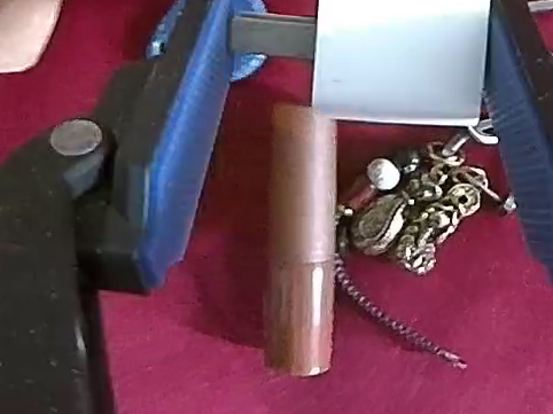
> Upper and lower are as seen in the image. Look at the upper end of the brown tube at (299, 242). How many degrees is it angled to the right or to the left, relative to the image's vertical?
0 degrees.
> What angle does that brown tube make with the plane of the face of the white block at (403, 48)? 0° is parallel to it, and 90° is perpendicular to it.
12 degrees.
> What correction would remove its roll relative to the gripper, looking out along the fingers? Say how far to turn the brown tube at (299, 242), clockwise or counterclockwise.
0 degrees.
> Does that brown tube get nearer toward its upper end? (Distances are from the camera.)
Yes.
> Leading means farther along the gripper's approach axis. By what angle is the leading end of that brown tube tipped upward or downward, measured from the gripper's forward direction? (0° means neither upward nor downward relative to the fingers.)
54 degrees up.
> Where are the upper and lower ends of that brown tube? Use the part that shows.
(300, 105) and (300, 377)
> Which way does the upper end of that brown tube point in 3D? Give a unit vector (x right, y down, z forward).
(0.01, -0.98, -0.19)
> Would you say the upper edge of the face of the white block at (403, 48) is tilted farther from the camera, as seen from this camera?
No.
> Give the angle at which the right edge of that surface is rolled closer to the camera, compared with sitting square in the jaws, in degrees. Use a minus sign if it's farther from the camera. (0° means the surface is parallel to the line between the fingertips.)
2
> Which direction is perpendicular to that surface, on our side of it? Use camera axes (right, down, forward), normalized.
(-0.15, 0.39, -0.91)
